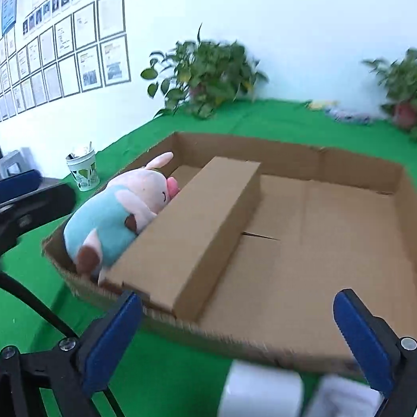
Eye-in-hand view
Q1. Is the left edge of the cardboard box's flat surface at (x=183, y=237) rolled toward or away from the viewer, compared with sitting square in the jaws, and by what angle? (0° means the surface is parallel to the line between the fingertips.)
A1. toward by 1°

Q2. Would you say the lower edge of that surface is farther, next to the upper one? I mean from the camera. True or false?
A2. false

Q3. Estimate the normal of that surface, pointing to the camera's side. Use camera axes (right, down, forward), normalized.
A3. (-0.05, -0.80, -0.60)

